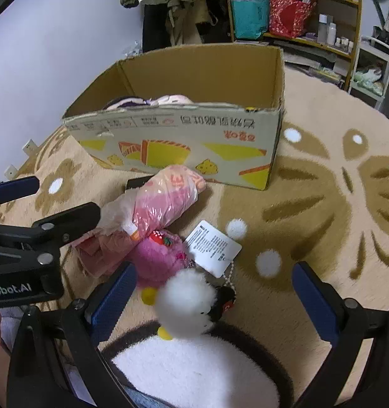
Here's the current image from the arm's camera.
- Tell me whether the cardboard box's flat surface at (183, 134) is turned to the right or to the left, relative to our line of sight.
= Left
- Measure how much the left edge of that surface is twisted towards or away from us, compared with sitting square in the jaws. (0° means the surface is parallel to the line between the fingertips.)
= 13 deg away
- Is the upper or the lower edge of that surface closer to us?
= Upper
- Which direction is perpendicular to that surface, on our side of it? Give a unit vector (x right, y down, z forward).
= (-0.26, 0.90, -0.34)
